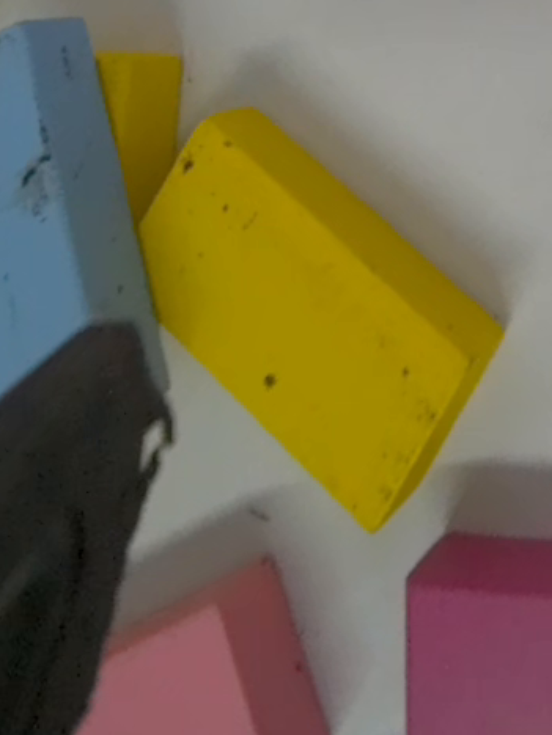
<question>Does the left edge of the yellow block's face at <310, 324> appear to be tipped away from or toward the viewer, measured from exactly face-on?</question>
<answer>away</answer>
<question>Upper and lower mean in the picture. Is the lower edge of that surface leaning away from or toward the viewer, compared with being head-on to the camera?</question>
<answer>away</answer>
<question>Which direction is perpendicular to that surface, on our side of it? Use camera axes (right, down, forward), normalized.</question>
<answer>x=-0.52, y=0.26, z=-0.81</answer>
